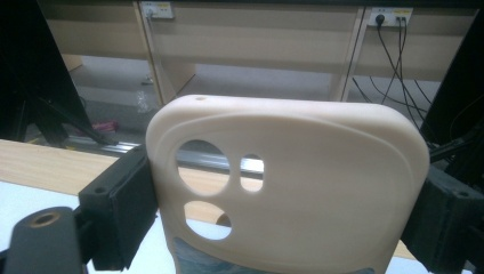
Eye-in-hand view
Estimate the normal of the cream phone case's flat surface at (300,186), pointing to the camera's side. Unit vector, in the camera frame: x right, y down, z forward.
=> (-0.16, 0.36, -0.92)
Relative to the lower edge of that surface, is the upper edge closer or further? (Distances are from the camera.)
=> closer
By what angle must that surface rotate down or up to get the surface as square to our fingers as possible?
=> turn it 4 deg up
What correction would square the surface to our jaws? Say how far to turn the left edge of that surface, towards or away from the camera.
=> turn it 9 deg towards the camera
